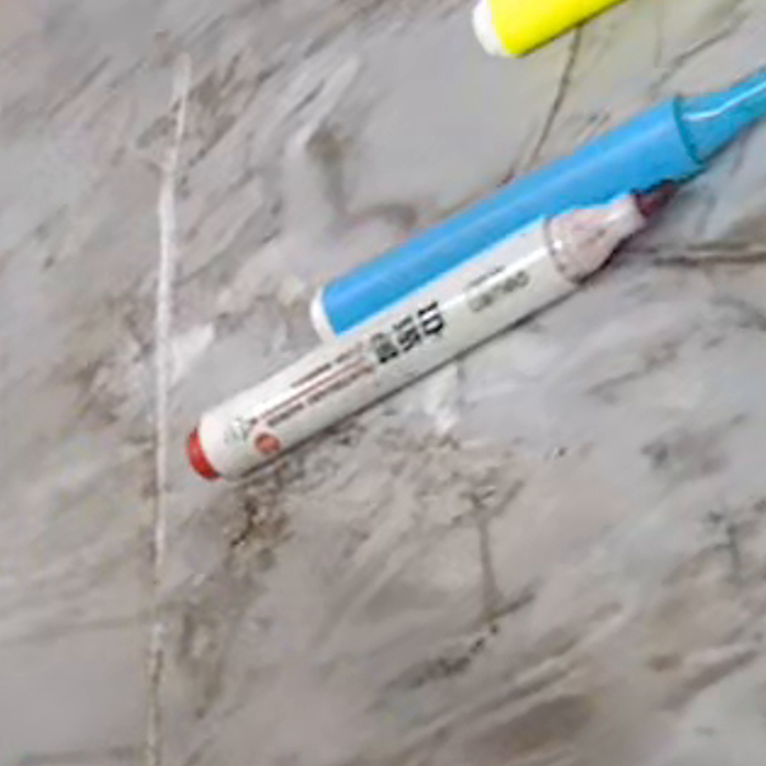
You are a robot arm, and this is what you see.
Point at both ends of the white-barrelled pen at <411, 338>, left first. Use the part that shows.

<193, 463> and <645, 205>

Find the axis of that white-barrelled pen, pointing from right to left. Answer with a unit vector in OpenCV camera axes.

x=-0.78, y=0.39, z=0.49

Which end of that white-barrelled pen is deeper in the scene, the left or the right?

Left

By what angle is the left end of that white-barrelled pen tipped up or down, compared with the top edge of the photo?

Down by 30 degrees

